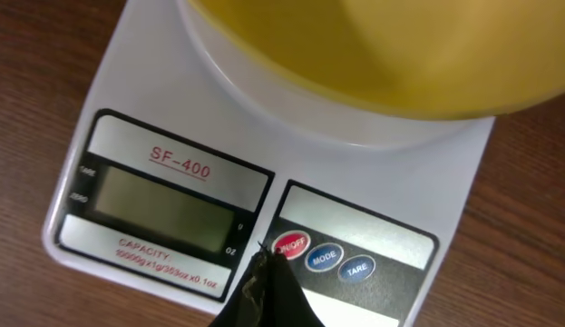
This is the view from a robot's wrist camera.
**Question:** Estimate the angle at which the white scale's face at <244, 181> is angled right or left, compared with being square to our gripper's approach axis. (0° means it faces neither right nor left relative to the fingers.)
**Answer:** 4 degrees right.

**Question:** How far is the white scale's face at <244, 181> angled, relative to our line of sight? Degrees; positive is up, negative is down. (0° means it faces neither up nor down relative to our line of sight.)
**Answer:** -9

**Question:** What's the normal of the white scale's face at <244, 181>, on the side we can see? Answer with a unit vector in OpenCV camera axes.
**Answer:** x=0.10, y=0.09, z=-0.99

